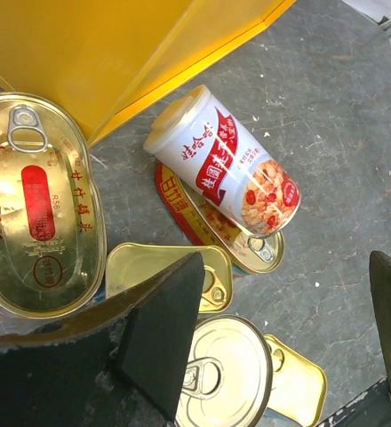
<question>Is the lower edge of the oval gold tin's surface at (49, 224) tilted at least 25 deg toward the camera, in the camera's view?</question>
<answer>No</answer>
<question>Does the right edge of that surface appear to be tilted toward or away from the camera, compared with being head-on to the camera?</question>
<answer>Away</answer>
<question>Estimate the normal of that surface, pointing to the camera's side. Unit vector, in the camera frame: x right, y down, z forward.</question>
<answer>(0.46, -0.25, -0.85)</answer>
